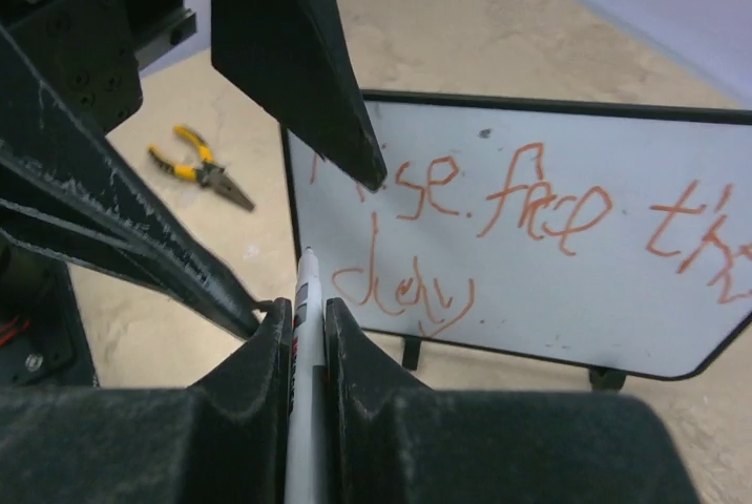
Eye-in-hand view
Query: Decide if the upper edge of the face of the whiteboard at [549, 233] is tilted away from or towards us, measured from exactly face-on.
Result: towards
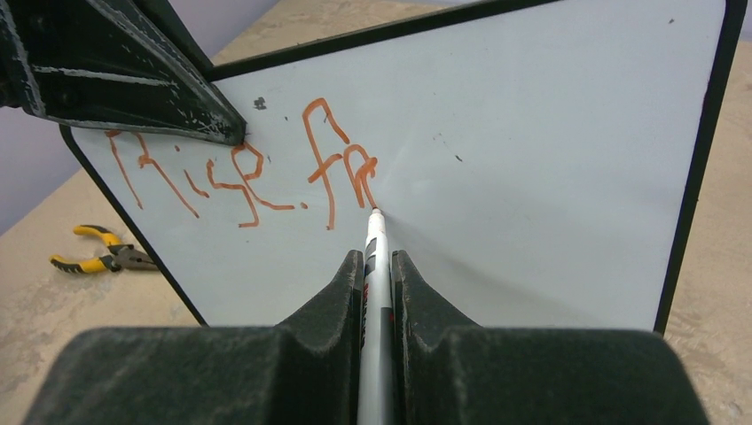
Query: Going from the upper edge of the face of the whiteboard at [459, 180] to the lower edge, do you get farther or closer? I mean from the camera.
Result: farther
